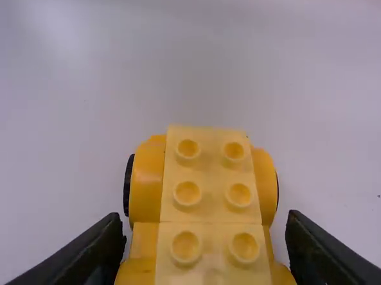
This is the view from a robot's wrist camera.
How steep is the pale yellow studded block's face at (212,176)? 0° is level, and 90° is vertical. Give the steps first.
Normal (right, down, forward): [0.06, -0.59, -0.80]
Up: [0.08, -0.60, -0.80]
Result: 1 deg

